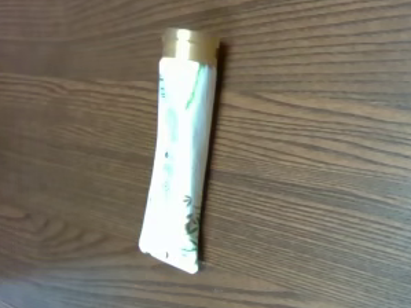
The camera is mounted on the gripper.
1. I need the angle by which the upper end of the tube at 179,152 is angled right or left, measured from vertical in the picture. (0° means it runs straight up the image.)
7 degrees right
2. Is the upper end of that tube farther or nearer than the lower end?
Nearer
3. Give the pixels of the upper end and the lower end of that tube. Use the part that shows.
194,31 and 165,271
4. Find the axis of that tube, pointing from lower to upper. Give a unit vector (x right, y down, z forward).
[0.14, -0.97, -0.19]
